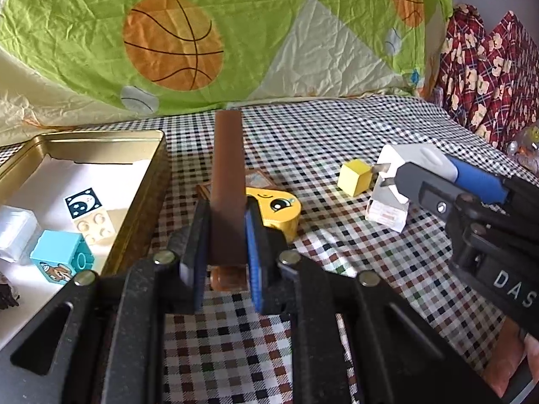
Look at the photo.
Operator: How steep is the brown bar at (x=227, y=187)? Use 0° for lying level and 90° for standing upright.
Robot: 22°
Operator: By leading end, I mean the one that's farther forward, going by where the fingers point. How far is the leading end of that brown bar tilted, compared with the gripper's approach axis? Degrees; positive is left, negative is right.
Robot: -1
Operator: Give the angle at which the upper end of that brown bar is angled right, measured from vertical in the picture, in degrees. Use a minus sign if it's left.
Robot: 1
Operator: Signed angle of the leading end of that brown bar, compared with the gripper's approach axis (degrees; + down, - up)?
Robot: -35
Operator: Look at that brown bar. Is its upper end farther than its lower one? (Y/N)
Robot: Y
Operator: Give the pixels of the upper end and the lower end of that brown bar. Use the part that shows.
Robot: (x=228, y=110) and (x=226, y=265)
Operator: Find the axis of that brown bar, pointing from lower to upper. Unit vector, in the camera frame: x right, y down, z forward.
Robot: (-0.08, -0.90, 0.44)
